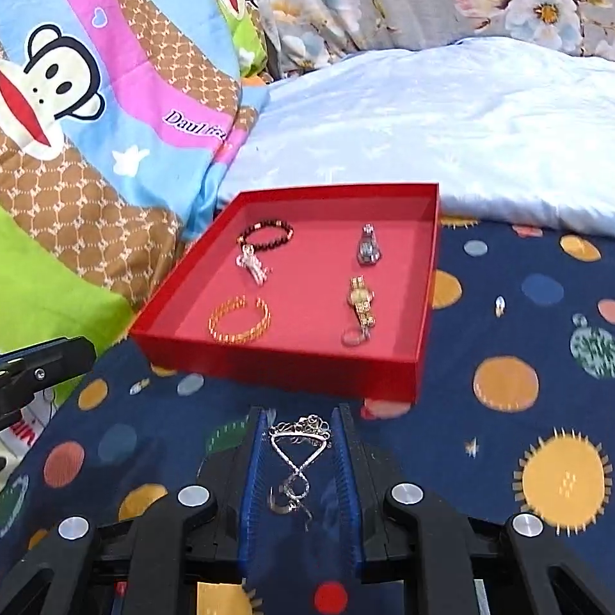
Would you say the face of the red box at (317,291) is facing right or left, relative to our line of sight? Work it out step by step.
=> Normal (right, down, forward): [-0.21, -0.72, -0.67]
Result: left
